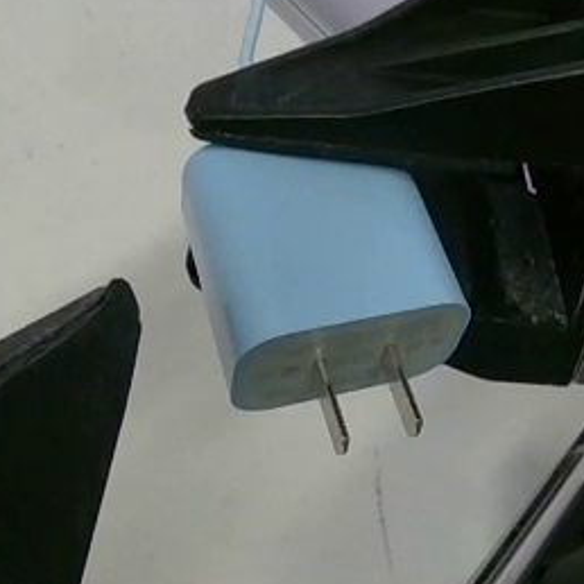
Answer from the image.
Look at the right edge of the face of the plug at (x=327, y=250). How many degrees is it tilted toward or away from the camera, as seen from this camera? away from the camera by 11°
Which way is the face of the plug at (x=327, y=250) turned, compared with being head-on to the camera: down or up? up
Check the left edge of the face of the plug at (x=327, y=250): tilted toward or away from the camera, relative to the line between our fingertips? toward the camera
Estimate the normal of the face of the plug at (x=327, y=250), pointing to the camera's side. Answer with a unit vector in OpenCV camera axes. [0.12, -0.53, -0.84]
